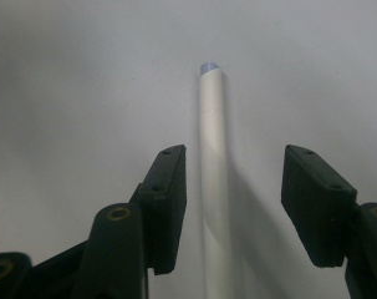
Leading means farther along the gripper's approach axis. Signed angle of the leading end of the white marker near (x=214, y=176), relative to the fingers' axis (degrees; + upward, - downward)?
55
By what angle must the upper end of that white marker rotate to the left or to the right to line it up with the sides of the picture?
Turn it to the right by 2°
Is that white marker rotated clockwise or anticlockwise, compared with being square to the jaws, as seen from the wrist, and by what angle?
Anticlockwise by 2°
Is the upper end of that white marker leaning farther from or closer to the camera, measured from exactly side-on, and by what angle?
Farther from the camera by 13°
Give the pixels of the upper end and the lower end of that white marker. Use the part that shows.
(x=210, y=62) and (x=218, y=298)
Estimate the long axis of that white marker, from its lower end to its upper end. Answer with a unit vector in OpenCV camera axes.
(-0.01, -0.96, 0.29)
